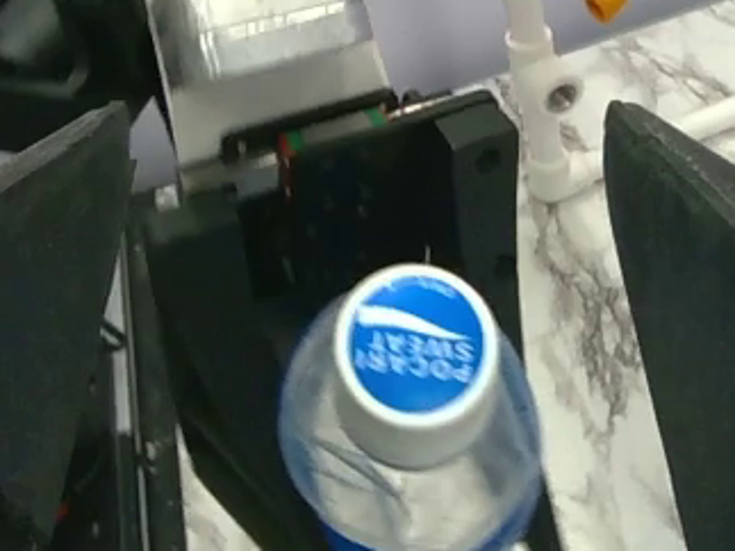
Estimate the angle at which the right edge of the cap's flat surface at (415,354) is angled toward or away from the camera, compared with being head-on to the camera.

Toward by 6°

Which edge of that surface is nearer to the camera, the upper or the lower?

Lower

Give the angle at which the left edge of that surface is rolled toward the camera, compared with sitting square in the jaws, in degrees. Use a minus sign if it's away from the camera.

-5

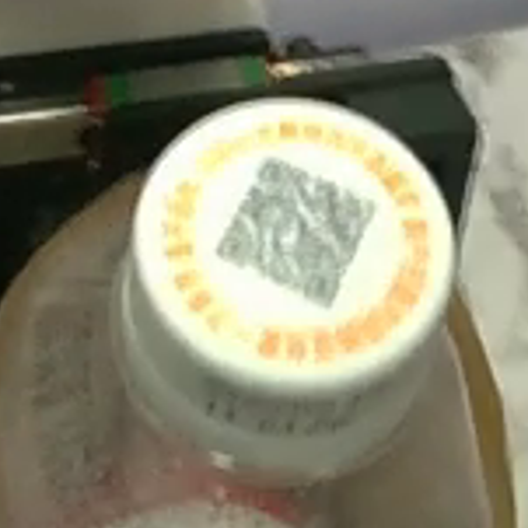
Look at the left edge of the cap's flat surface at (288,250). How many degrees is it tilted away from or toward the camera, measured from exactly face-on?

Toward by 2°

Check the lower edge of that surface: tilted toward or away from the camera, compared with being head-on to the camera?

Toward

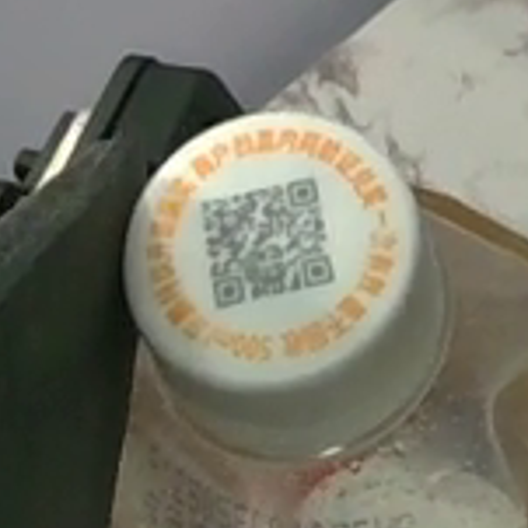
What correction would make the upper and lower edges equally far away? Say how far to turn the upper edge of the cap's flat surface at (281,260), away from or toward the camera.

Turn it toward the camera by 19°

